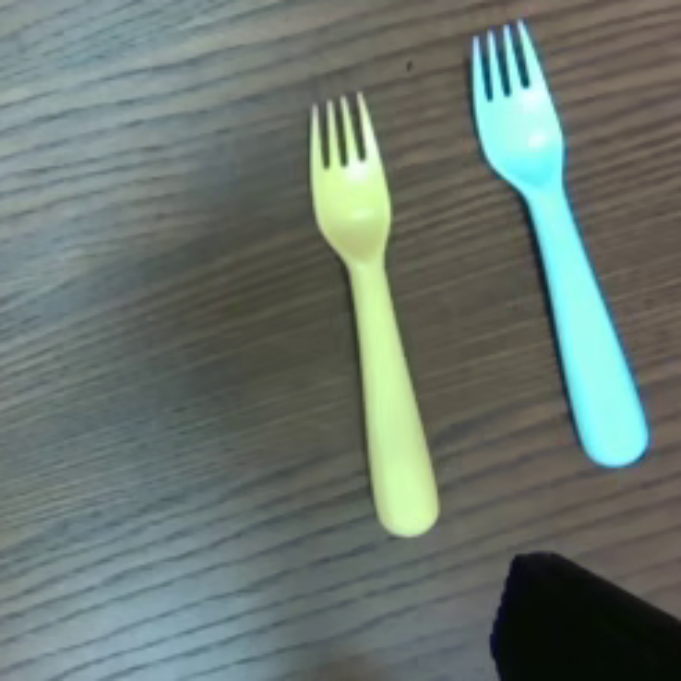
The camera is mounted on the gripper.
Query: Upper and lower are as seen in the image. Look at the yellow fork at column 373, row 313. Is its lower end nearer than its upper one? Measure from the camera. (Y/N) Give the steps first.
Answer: Ends: lower column 416, row 535; upper column 332, row 100
Axis, upper to lower (right, down, forward): x=0.17, y=0.96, z=0.23
Result: N
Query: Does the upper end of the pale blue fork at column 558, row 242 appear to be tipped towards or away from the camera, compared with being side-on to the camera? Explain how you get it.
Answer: Ends: upper column 491, row 30; lower column 627, row 465
Axis, lower to upper (right, down, forward): x=-0.30, y=-0.92, z=-0.26
Result: Towards the camera
